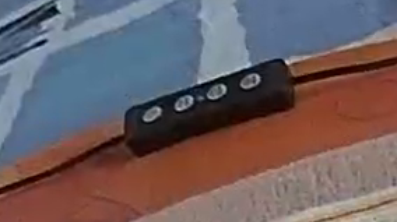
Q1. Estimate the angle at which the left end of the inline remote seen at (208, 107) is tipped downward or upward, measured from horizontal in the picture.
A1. down by 18 degrees

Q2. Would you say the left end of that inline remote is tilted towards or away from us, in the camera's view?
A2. away

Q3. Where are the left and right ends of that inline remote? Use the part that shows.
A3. (122, 137) and (294, 80)

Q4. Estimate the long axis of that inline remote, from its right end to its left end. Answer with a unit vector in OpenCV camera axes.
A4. x=-0.91, y=0.32, z=0.27

